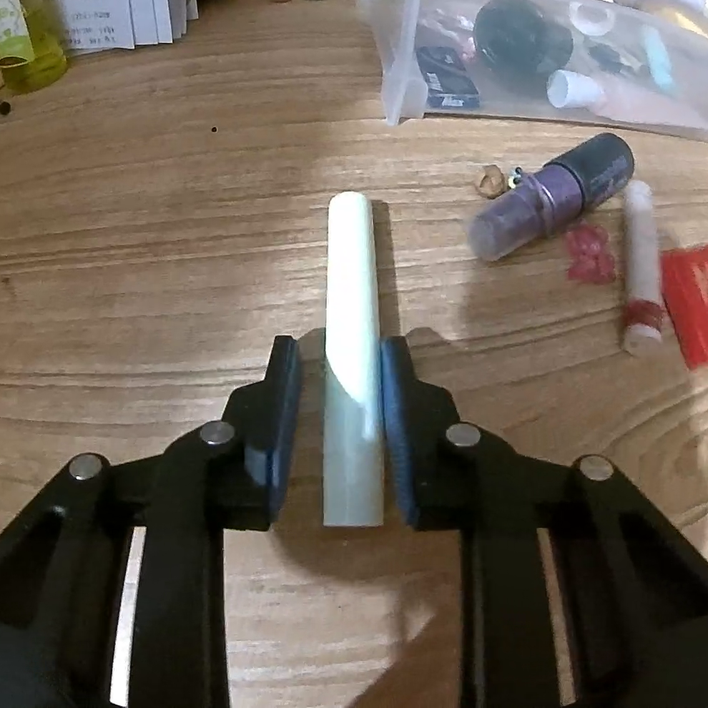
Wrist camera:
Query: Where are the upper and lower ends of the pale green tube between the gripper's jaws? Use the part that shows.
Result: [353, 191] and [352, 527]
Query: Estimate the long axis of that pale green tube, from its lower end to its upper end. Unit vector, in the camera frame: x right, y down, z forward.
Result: (0.00, -0.94, 0.34)
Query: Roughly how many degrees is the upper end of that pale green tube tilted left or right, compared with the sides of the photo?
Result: 0°
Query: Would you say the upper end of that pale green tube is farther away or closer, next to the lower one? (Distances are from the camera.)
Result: Farther away
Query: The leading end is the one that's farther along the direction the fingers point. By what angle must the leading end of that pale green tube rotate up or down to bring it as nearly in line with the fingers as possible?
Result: Turn it down by 40°
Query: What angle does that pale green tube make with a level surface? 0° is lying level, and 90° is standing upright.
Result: 2°
